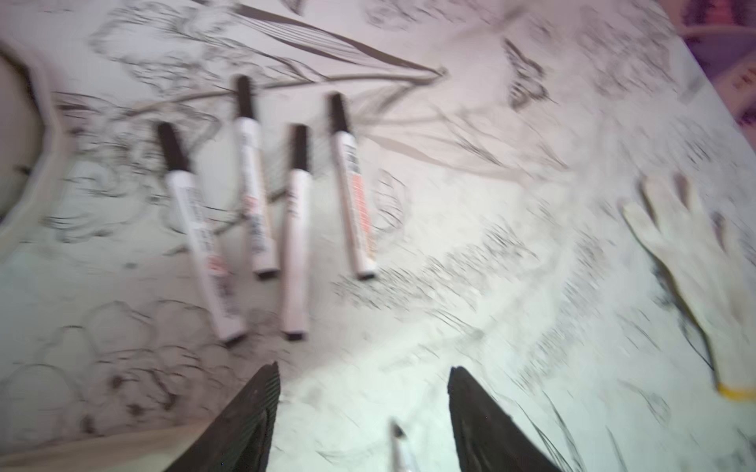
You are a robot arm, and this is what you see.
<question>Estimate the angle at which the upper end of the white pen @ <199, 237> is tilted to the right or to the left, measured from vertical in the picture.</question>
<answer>18 degrees left</answer>
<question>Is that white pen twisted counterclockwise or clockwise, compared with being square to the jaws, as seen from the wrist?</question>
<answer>CCW</answer>
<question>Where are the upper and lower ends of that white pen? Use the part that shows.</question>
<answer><162, 122> and <233, 342></answer>
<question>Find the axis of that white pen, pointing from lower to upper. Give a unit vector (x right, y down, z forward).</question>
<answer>[-0.37, -0.93, 0.04]</answer>
